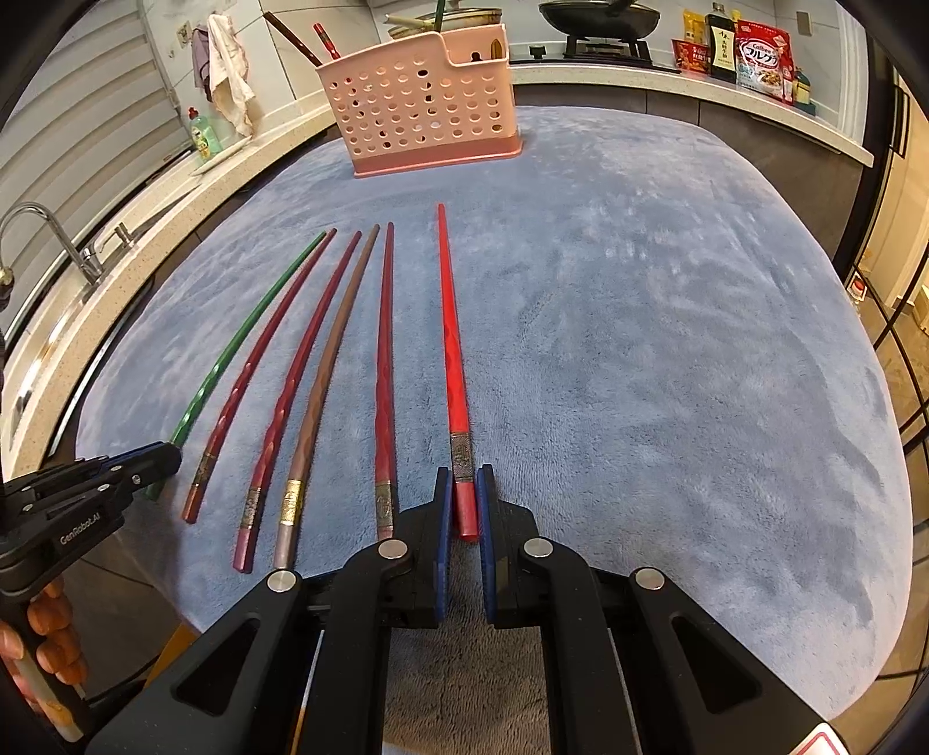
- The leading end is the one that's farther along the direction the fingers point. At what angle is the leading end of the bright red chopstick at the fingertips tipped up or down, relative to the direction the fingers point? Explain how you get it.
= Ends: upper column 441, row 203; lower column 470, row 542
Axis, lower to upper (right, down, forward): (-0.08, -0.78, 0.62)
Fingers: (0.00, -0.22, 0.98)
Result: Up by 39 deg
